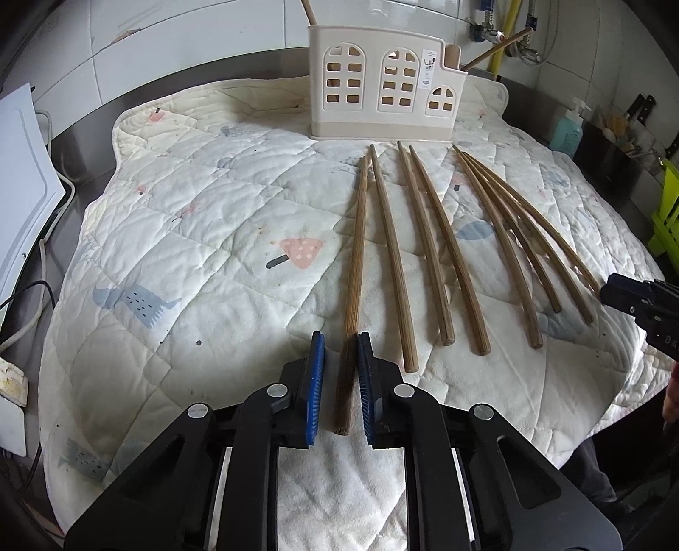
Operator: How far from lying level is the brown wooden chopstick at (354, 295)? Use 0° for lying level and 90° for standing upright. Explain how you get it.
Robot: Ends: upper (365, 154); lower (340, 434)
Axis, lower to upper (right, down, forward): x=0.11, y=-0.79, z=0.60
Up: x=0.02, y=-0.61, z=-0.79
Result: 1°
